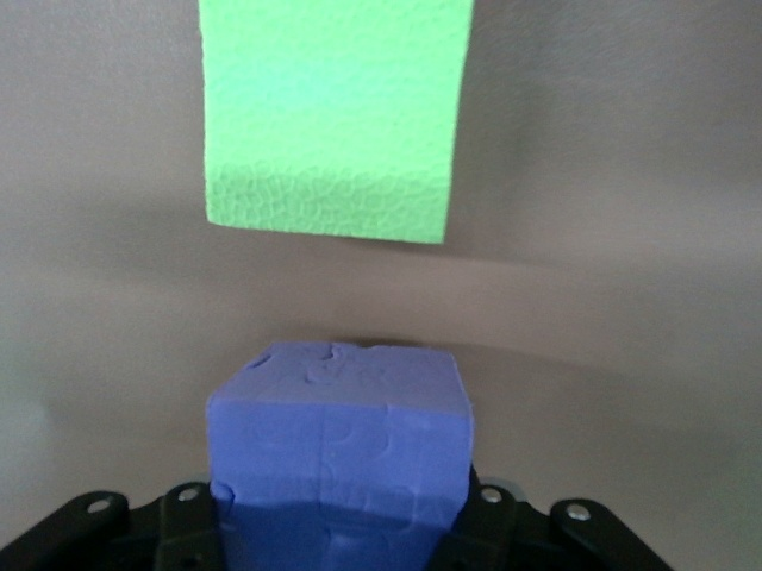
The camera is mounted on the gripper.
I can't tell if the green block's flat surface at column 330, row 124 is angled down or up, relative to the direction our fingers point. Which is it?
Down.

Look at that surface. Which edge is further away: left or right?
Left.

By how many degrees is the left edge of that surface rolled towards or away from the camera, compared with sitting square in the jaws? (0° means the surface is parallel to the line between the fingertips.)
6 degrees away.

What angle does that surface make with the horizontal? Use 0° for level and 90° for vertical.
1 degree.

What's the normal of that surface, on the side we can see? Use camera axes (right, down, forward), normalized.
[-0.11, 0.33, -0.94]

